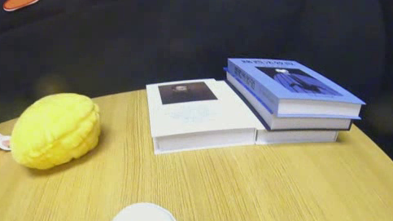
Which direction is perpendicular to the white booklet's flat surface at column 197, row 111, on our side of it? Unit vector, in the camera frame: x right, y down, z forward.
x=-0.06, y=-0.90, z=-0.44
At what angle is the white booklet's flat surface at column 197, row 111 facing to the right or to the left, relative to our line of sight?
7° left.
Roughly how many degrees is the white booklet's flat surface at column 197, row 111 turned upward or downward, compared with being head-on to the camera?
64° up.
